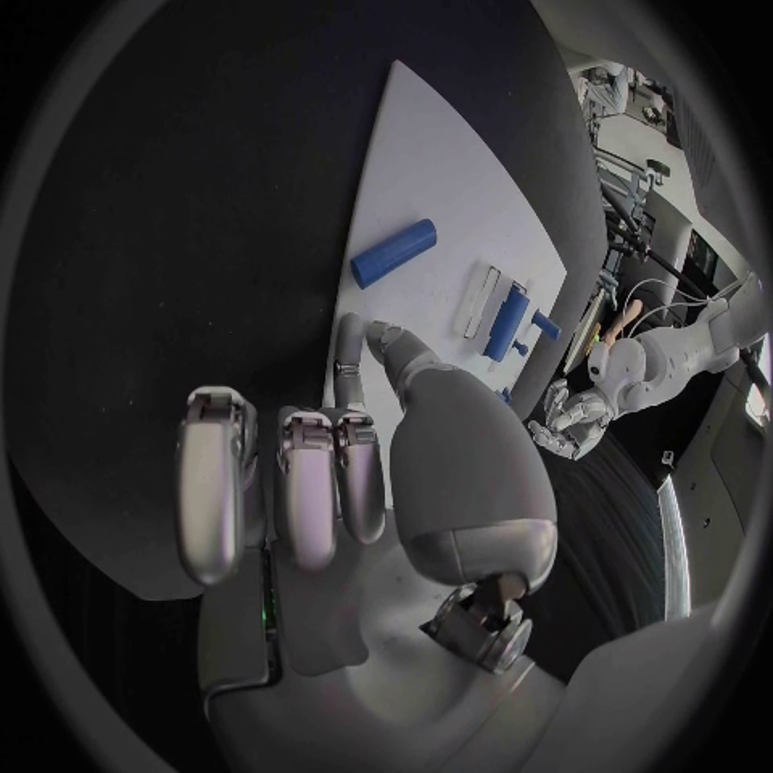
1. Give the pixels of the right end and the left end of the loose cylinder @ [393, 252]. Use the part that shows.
[435, 229] and [353, 276]
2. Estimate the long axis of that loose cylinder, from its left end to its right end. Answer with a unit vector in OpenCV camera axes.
x=0.82, y=-0.54, z=0.20
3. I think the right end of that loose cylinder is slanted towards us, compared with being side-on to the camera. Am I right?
no
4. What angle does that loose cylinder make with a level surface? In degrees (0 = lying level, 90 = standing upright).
2 degrees
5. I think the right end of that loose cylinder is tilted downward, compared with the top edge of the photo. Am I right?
no
